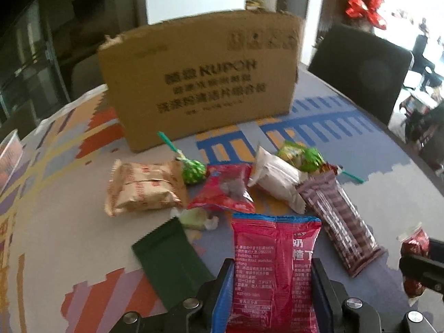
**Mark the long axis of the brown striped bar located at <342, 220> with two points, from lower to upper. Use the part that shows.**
<368, 268> and <313, 173>

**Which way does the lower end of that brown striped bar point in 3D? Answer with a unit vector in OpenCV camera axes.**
(0.38, 0.77, -0.52)

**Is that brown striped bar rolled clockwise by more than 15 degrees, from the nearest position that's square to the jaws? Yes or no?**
No

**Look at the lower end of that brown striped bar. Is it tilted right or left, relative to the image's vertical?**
Right

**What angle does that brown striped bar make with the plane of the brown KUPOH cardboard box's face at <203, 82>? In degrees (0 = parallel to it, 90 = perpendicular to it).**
78 degrees

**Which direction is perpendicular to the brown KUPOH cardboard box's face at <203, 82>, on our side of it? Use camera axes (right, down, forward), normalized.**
(0.27, 0.69, -0.67)

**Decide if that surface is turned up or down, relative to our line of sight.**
Down

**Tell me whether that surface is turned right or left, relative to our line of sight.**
Right

